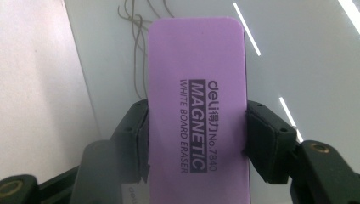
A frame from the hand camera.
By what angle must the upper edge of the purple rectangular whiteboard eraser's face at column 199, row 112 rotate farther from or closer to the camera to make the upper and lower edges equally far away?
0°
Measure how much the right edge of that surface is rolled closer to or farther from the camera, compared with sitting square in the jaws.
closer by 4°
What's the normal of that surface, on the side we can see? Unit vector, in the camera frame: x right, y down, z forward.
(-0.05, -0.06, -1.00)
